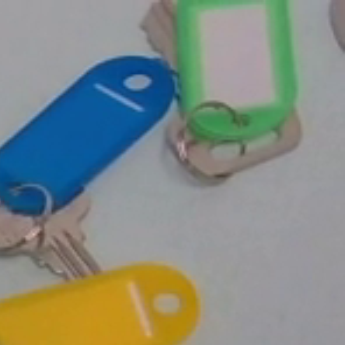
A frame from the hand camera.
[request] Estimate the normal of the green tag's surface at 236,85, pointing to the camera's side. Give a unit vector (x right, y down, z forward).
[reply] (0.13, -0.63, -0.77)
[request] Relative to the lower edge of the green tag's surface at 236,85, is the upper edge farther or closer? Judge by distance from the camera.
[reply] farther
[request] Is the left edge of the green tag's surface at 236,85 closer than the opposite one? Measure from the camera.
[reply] yes
